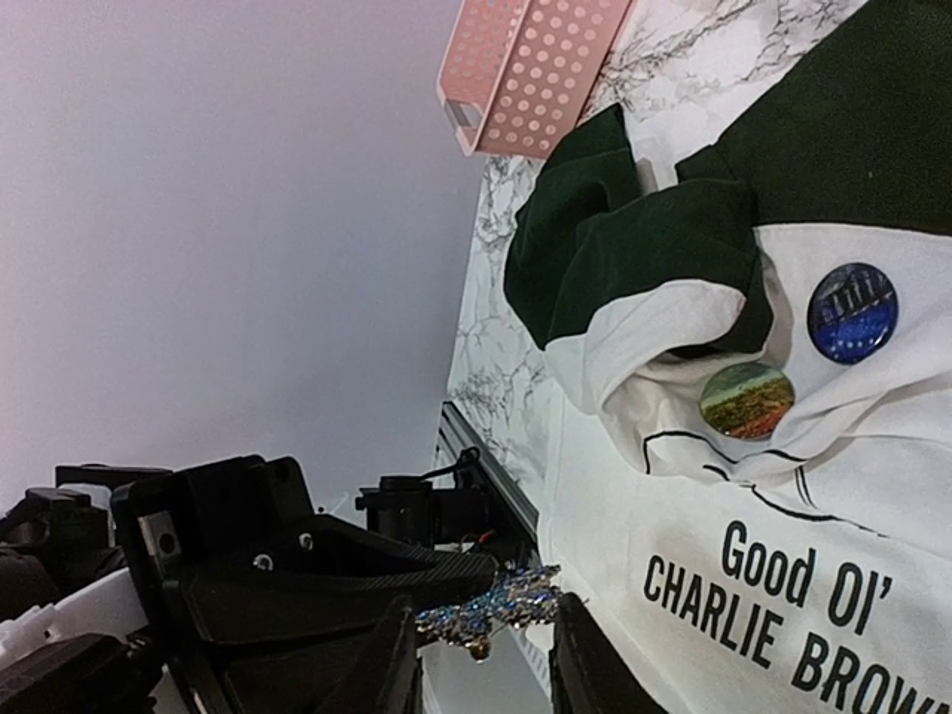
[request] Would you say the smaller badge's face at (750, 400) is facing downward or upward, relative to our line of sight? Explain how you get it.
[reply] Normal (right, down, forward): [-0.41, -0.64, -0.65]
Result: Up
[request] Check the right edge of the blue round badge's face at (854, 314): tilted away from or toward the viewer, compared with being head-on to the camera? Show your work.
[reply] Normal (right, down, forward): [-0.90, -0.24, -0.38]
Result: Toward
